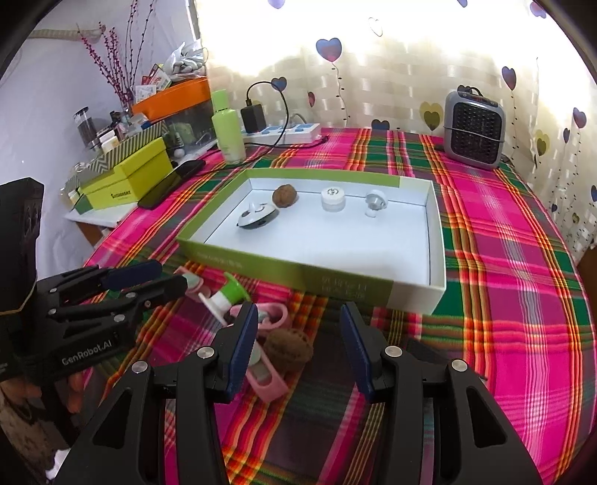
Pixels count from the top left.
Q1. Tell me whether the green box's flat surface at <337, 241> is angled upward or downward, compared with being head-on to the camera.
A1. up

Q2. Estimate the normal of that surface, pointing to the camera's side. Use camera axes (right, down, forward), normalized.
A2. [-0.16, -0.71, -0.68]

